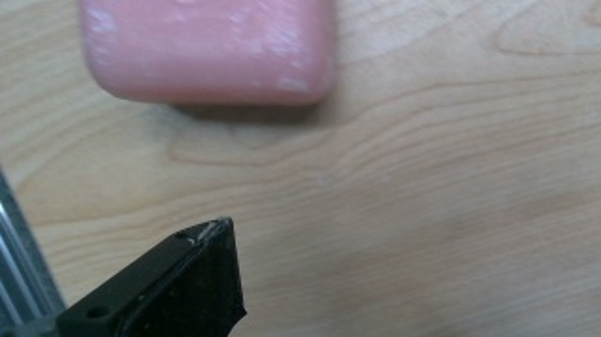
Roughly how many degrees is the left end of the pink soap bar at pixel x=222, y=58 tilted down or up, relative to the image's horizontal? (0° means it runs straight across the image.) 0 degrees
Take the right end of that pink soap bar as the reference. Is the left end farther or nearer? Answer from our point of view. Farther
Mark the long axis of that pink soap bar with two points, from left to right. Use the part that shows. x=87, y=59 and x=334, y=58
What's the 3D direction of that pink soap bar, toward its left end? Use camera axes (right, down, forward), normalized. x=-0.98, y=0.03, z=0.18
